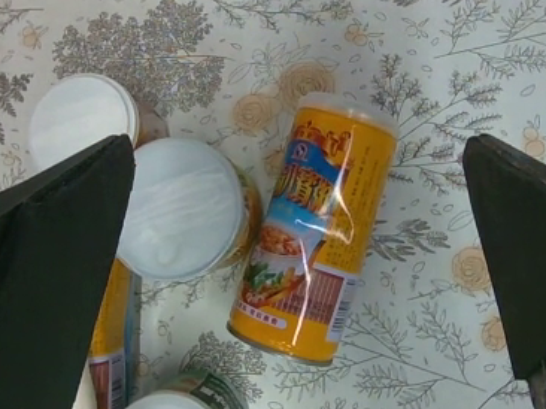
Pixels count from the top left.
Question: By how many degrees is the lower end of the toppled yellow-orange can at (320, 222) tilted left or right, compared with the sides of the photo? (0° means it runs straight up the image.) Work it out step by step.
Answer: Ends: lower (284, 355); upper (353, 100)
Result: left by 15°

